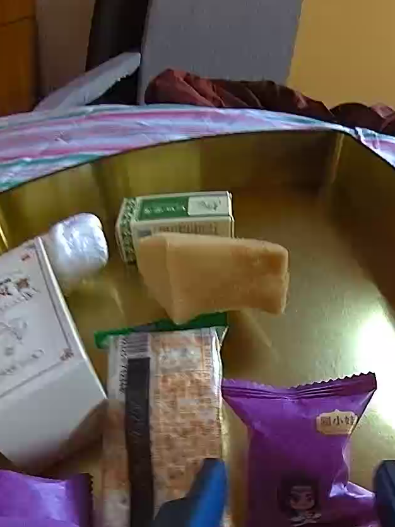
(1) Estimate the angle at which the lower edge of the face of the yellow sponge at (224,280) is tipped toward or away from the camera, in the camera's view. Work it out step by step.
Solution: Normal (right, down, forward): x=0.28, y=0.08, z=-0.96
Result: Away by 7 degrees
